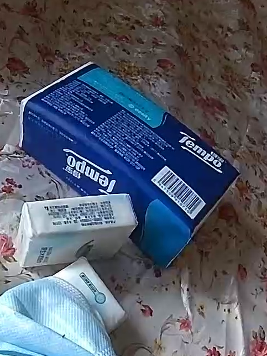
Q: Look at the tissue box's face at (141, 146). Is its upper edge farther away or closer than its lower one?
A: Farther away
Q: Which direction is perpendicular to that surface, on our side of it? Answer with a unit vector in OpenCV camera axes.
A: x=0.30, y=-0.62, z=-0.73
